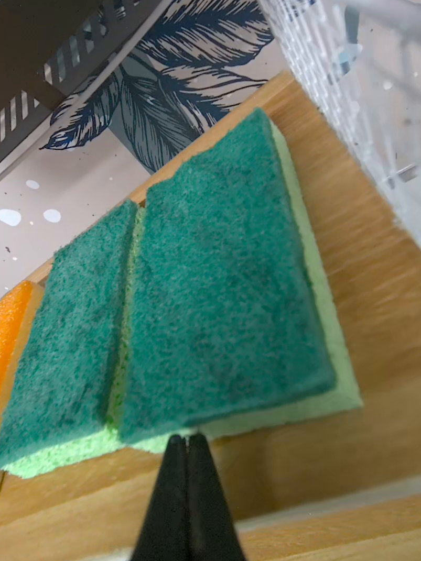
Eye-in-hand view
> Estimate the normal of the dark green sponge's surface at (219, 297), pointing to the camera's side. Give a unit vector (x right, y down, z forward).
x=-0.54, y=-0.48, z=-0.69
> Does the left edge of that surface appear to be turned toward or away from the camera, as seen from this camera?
Away from the camera.
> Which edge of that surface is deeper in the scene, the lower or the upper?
The upper edge.
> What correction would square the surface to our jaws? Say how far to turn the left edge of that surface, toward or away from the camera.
Turn it toward the camera by 36 degrees.
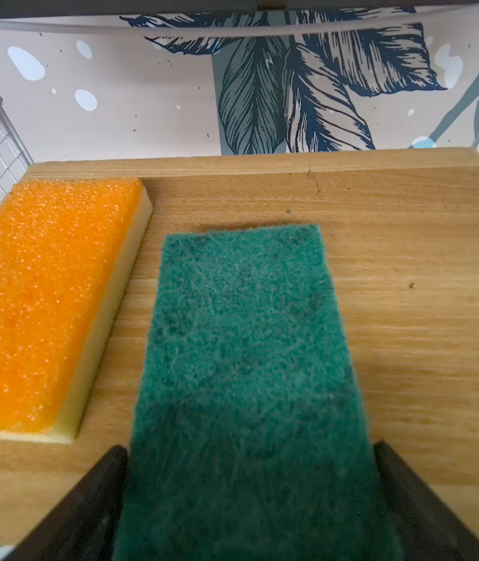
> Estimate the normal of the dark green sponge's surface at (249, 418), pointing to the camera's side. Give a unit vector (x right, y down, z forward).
x=-0.08, y=-0.60, z=-0.80
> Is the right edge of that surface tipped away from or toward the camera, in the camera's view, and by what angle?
Toward the camera by 3 degrees.
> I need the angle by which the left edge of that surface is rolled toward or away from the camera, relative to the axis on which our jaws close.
Away from the camera by 3 degrees.
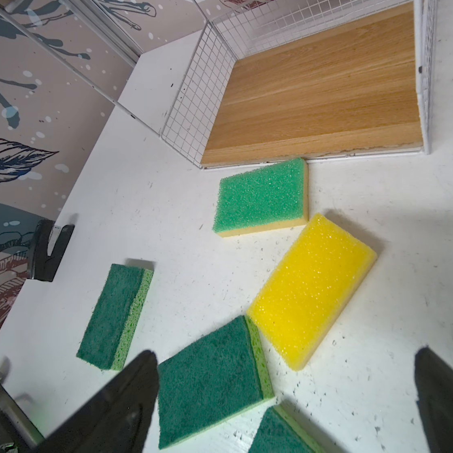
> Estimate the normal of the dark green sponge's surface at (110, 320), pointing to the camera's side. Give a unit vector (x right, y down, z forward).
x=-0.58, y=-0.36, z=-0.74
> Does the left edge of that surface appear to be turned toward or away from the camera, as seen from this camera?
Away from the camera.
